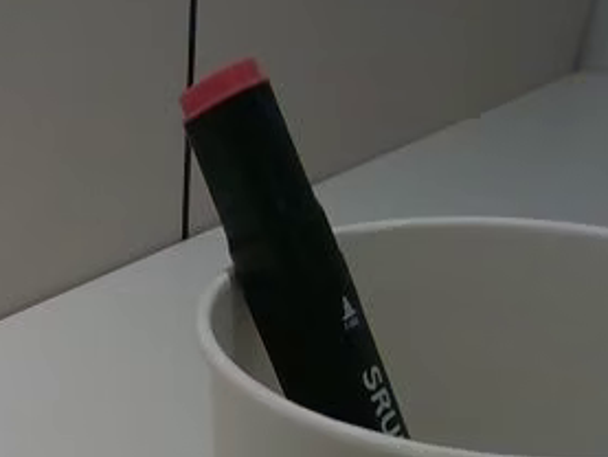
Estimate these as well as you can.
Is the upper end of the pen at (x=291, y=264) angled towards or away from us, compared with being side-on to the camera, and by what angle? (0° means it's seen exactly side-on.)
7° towards

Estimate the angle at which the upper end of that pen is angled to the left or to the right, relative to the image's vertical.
20° left

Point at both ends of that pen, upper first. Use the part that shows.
(x=219, y=71) and (x=360, y=450)

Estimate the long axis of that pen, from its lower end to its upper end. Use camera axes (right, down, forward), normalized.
x=-0.37, y=-0.93, z=-0.09

